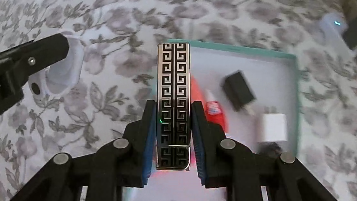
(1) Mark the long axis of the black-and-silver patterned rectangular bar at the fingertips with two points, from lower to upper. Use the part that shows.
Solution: 173,169 and 175,42
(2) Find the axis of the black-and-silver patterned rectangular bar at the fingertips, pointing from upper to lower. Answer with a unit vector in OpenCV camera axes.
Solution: (-0.01, 0.99, -0.11)
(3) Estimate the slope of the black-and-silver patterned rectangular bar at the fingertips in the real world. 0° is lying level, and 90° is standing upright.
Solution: 11°.
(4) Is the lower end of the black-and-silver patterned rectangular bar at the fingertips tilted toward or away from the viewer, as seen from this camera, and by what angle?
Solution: Toward the viewer by 5°.
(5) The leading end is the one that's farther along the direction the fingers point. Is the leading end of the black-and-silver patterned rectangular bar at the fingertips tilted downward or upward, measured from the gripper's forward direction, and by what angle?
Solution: Upward by 55°.
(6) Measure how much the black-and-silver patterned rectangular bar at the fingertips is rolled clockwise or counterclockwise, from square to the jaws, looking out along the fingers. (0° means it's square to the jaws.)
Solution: Clockwise by 1°.
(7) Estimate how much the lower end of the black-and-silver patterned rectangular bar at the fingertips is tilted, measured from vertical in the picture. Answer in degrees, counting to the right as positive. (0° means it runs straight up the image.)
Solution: -1
